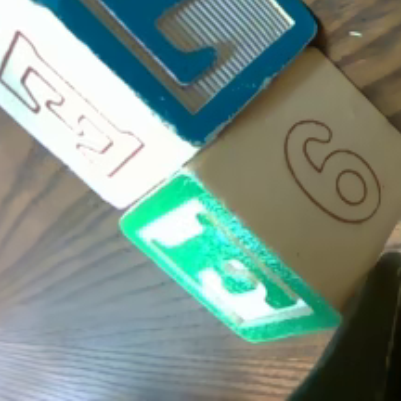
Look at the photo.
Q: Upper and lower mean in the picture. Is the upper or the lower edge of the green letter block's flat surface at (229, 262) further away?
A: Lower
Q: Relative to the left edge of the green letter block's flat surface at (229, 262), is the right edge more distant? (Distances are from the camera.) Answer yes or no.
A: No
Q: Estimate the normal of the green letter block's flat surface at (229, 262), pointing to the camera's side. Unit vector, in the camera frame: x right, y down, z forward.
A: [-0.57, 0.67, -0.48]
